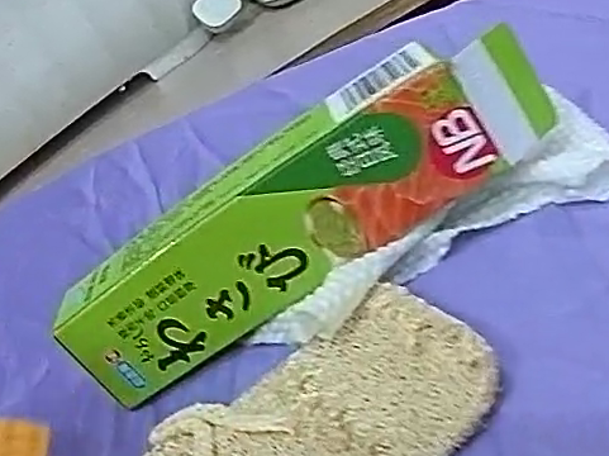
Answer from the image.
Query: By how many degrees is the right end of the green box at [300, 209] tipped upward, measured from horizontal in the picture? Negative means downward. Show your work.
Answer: Ends: right [532, 63]; left [77, 368]
Result: 34
